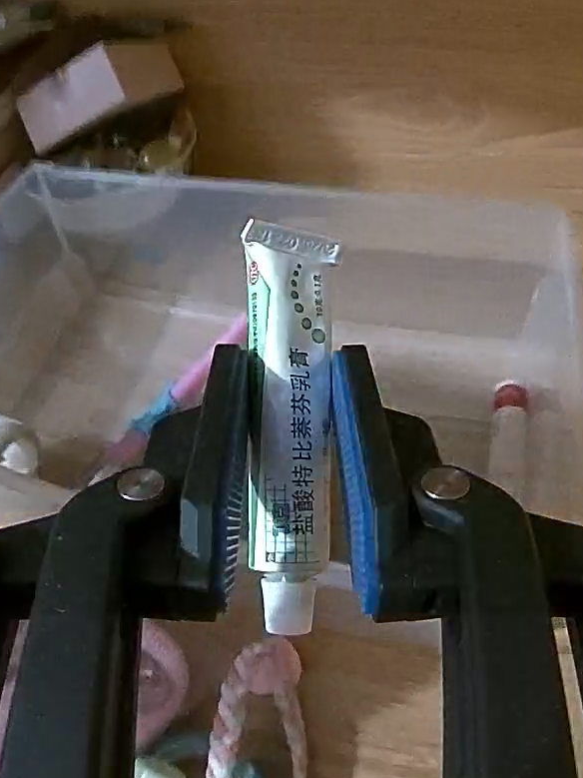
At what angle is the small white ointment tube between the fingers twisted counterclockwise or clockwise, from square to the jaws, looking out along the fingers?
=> 0°
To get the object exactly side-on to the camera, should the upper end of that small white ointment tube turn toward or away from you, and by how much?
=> turn it toward me by 8°
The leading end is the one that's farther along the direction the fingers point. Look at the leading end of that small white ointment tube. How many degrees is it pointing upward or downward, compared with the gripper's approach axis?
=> up by 48°
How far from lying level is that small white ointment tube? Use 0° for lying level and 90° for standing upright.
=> 27°
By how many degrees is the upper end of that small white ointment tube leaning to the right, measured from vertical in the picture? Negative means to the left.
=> 0
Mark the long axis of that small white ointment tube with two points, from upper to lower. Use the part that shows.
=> [291, 218] and [294, 636]
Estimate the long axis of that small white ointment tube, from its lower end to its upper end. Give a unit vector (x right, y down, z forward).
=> [-0.01, -0.98, 0.18]
